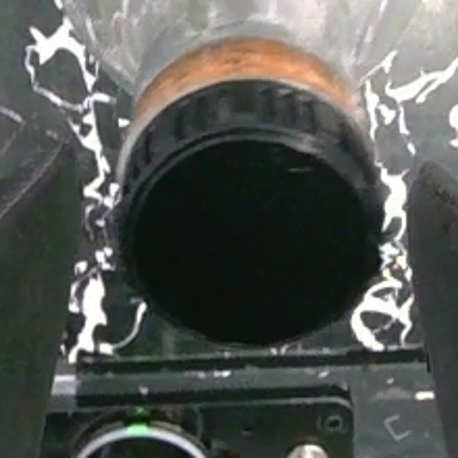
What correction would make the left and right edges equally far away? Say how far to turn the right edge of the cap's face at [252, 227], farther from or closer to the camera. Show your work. Normal (right, down, forward): x=-0.03, y=0.45, z=-0.89
Result: 0 degrees
